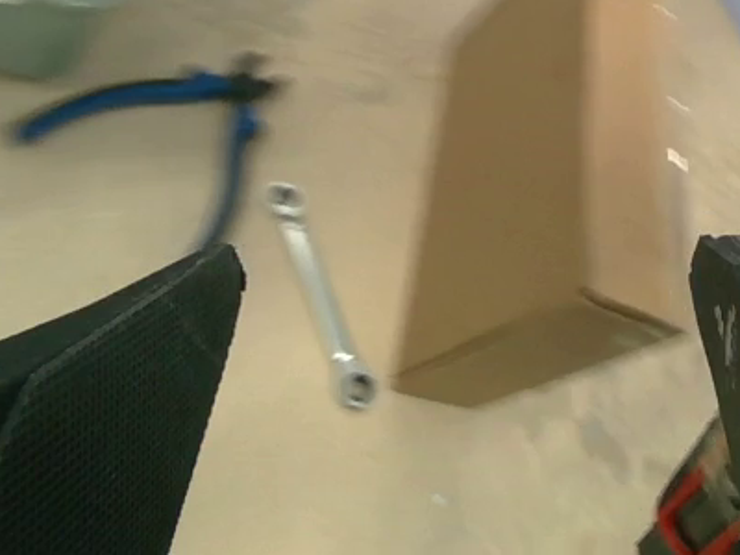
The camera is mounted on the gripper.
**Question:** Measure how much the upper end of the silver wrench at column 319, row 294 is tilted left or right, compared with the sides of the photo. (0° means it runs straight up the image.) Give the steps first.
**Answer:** Ends: upper column 276, row 182; lower column 364, row 409
Result: 21 degrees left.

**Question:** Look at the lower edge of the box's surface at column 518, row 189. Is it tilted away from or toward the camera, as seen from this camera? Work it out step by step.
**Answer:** Normal (right, down, forward): [-0.89, -0.29, -0.34]
Result: Toward.

